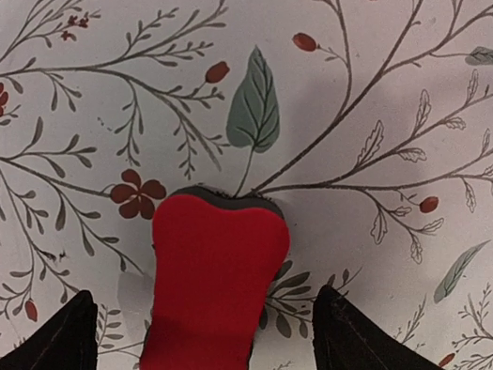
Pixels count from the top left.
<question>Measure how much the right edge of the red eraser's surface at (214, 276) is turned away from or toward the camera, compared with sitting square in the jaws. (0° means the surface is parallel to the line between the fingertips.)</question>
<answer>toward by 8°</answer>
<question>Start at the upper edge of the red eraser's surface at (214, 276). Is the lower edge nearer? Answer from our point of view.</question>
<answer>nope</answer>
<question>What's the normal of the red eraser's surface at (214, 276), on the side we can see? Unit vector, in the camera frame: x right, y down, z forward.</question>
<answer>(0.00, 0.11, -0.99)</answer>
